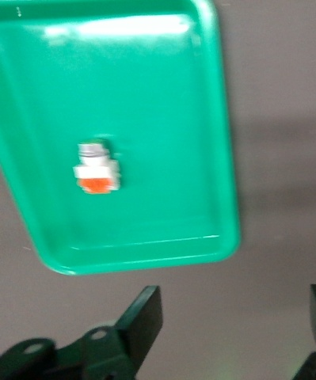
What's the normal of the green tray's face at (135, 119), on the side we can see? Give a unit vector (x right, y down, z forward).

x=-0.21, y=0.39, z=-0.90

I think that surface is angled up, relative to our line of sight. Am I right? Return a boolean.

False

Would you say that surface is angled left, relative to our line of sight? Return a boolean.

True

